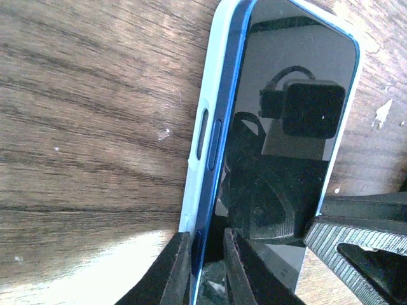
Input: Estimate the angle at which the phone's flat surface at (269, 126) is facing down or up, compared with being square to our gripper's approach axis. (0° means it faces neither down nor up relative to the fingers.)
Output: up by 8 degrees
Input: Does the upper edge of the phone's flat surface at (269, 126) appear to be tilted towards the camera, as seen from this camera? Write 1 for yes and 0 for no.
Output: 1
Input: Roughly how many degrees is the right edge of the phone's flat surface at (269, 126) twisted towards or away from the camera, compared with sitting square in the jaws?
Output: away by 28 degrees
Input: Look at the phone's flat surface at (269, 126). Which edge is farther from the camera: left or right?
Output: right
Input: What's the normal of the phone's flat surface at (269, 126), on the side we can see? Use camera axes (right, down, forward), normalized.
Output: x=0.46, y=0.25, z=-0.86
